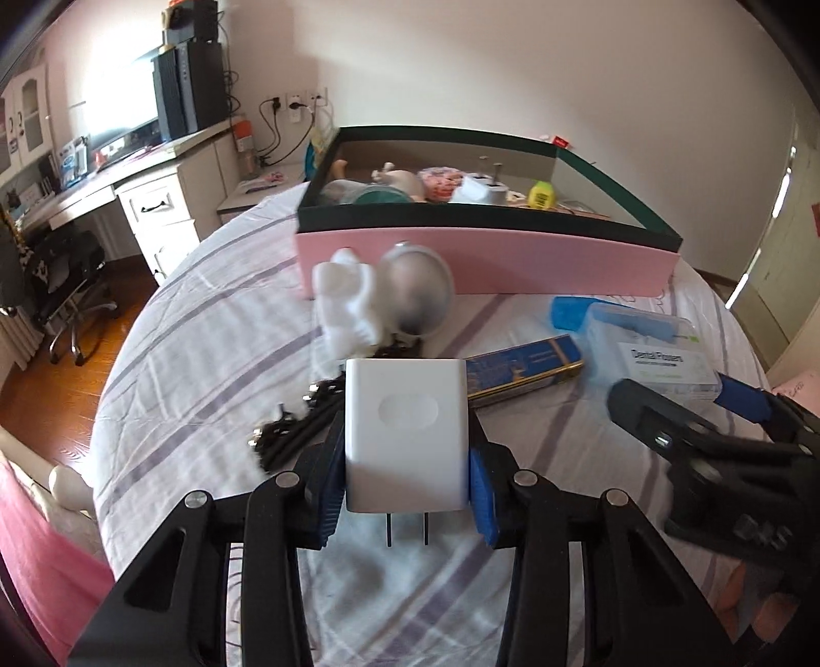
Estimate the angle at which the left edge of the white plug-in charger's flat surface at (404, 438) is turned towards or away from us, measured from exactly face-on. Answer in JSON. {"direction": "towards", "degrees": 2}
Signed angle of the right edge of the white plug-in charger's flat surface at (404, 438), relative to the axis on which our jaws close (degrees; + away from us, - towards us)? 1
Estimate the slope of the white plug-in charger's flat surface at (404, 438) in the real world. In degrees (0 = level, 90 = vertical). 26°.
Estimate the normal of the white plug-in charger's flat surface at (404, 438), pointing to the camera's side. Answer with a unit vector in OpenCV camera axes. (0.05, -0.30, -0.95)
